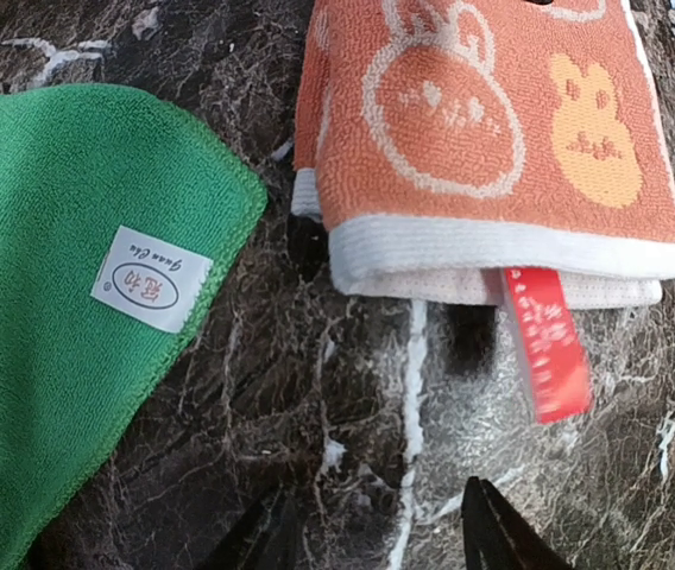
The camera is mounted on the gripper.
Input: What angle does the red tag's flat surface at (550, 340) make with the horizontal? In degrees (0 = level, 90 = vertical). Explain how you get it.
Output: Normal (right, down, forward): (-0.24, -0.23, -0.94)
Up: (0.02, -0.05, -1.00)
Result: 19°
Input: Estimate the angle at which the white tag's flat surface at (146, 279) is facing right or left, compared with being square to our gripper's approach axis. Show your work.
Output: Normal (right, down, forward): (-0.03, -0.19, -0.98)
Fingers: (0.08, -0.40, 0.91)
Result: Right by 5°
